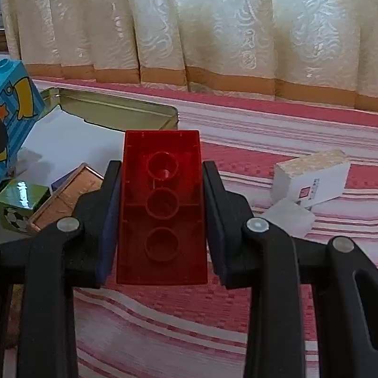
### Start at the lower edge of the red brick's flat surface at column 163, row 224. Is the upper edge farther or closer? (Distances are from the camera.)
Farther.

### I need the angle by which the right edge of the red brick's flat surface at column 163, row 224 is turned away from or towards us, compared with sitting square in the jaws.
2° towards us.

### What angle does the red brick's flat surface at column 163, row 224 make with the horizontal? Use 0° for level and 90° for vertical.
35°.

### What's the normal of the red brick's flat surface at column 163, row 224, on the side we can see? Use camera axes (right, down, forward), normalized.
[0.06, -0.26, -0.96]

